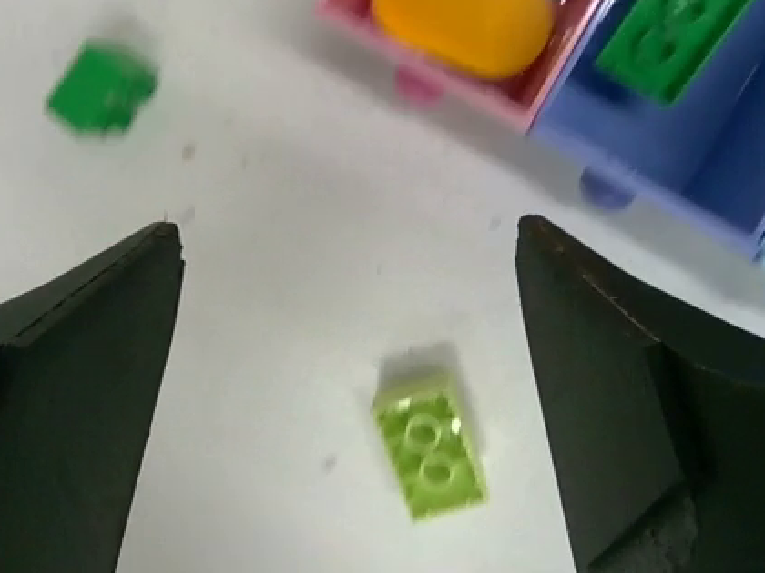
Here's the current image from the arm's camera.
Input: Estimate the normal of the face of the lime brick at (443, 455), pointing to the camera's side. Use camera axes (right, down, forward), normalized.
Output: (-0.13, 0.26, -0.96)
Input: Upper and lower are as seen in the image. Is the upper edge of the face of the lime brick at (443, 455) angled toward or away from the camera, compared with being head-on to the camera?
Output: toward
